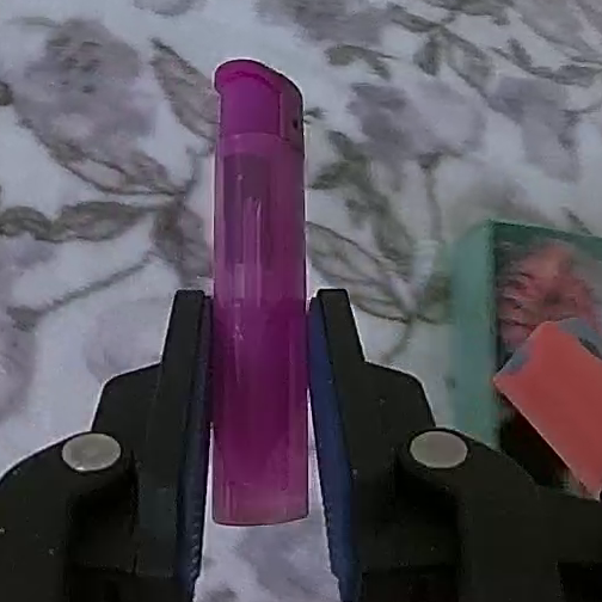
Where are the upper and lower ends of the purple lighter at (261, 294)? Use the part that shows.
(260, 60) and (261, 526)
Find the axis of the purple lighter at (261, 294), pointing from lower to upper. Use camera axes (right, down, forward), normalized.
x=-0.01, y=-1.00, z=0.03
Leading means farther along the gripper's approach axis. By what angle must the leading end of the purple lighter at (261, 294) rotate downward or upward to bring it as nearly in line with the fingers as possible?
turn it 59 degrees down
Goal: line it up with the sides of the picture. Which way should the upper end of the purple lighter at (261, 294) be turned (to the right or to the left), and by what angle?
0 degrees
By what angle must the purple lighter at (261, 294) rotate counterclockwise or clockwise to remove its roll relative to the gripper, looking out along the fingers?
0 degrees
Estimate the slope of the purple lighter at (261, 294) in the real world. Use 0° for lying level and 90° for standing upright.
17 degrees
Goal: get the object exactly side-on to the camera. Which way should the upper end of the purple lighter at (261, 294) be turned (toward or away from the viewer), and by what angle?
turn it 2 degrees toward the viewer
